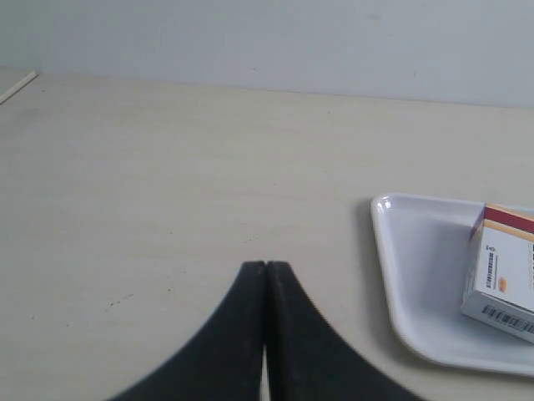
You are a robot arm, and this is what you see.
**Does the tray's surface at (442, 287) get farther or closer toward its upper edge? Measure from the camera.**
farther

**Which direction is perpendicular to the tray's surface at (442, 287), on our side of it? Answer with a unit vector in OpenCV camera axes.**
x=0.07, y=-0.79, z=-0.61

